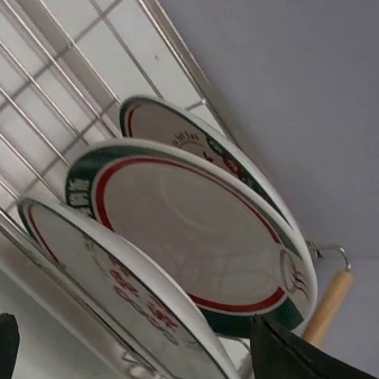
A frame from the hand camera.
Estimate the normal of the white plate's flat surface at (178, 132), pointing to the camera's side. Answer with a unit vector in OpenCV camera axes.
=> [-0.72, 0.61, -0.32]
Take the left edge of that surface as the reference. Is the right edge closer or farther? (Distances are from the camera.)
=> Closer
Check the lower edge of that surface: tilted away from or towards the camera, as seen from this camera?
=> Away
